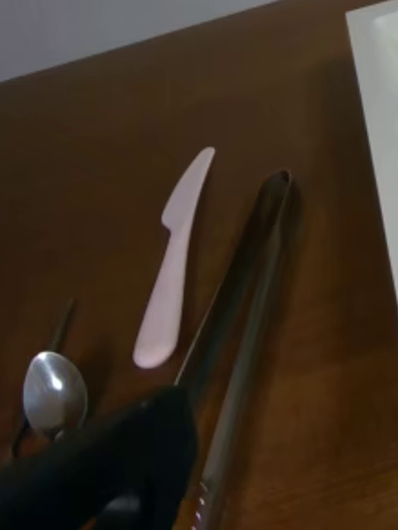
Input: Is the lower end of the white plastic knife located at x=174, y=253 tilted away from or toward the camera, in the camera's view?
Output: toward the camera
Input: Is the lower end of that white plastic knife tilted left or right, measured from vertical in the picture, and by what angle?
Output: left by 11°
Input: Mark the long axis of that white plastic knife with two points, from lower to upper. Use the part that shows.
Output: x=152, y=368 and x=196, y=144
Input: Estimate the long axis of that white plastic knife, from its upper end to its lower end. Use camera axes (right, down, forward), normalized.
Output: [-0.09, 0.72, -0.68]
